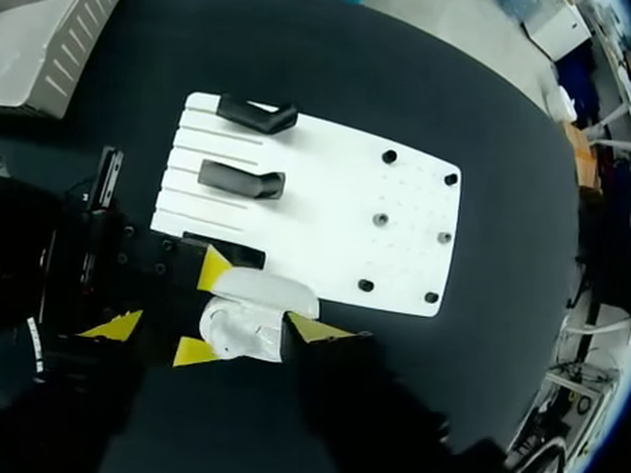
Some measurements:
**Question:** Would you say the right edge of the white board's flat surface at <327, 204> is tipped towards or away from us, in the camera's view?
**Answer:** Away.

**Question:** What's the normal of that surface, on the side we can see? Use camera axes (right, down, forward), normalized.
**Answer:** x=0.23, y=0.01, z=-0.97

